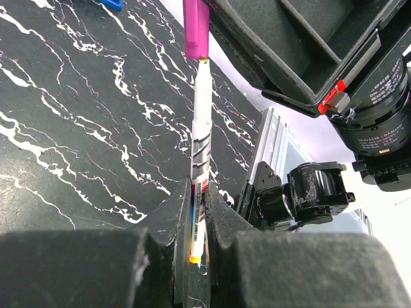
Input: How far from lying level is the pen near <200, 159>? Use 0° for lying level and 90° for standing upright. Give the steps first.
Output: Ends: lower <196, 262>; upper <205, 57>
Axis, upper to lower (right, down, forward): (-0.05, 0.94, 0.34)
Up: (0.66, -0.37, -0.65)
Result: 37 degrees
